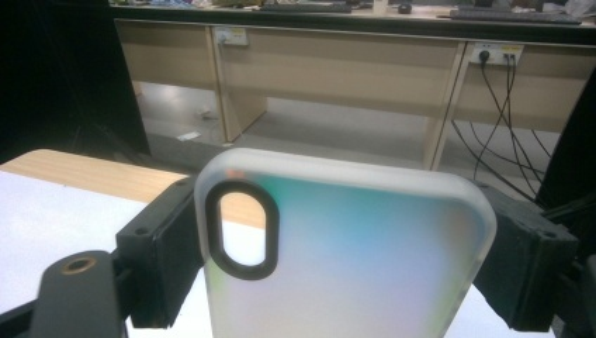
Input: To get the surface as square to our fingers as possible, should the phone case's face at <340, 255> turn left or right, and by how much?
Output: turn it 6° right
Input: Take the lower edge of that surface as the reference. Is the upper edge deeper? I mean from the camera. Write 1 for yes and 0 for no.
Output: 0
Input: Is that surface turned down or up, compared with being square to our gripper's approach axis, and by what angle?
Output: 7° down
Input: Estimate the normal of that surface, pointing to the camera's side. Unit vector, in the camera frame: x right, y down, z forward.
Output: [-0.11, 0.42, -0.90]
